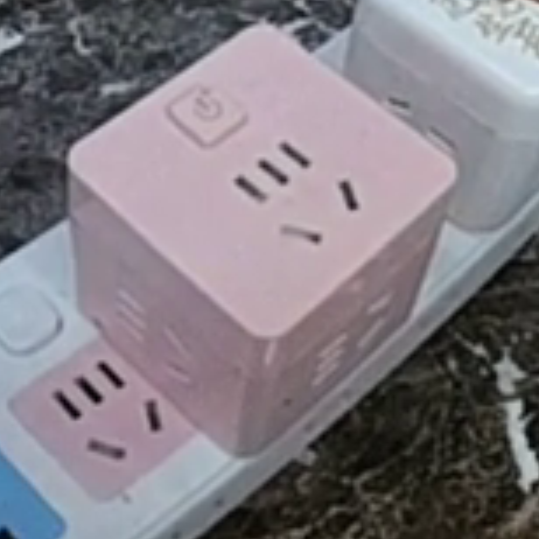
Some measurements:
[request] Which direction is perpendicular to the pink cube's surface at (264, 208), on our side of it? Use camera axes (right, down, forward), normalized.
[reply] [0.09, -0.51, -0.86]
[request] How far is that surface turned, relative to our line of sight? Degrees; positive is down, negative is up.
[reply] -34
